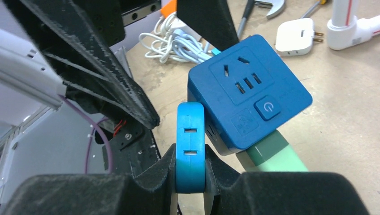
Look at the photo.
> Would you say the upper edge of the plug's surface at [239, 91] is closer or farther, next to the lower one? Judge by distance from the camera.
farther
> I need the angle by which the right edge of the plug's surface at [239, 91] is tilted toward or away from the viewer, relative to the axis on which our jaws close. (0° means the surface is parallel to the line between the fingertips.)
0 degrees
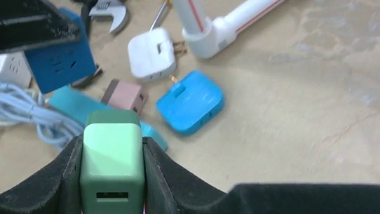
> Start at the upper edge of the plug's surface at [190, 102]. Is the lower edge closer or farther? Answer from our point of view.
closer
